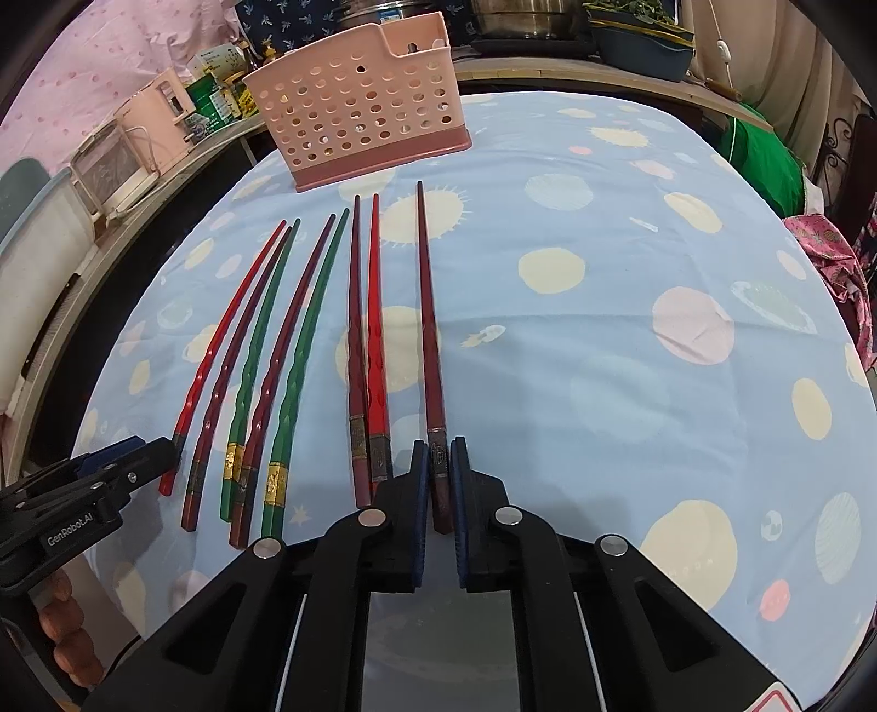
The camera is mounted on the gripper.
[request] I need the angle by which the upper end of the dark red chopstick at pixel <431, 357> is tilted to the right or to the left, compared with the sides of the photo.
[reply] To the left by 4°.
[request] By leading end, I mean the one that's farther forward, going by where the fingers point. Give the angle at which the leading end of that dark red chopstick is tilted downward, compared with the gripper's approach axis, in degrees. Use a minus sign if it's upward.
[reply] -42
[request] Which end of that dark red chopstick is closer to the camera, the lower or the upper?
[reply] The lower end.
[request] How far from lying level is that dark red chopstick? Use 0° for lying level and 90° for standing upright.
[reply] 0°.
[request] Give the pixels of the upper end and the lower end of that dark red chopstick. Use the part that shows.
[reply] <419, 181> and <444, 533>
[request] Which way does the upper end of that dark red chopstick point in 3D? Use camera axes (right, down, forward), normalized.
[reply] (-0.07, -0.82, 0.57)
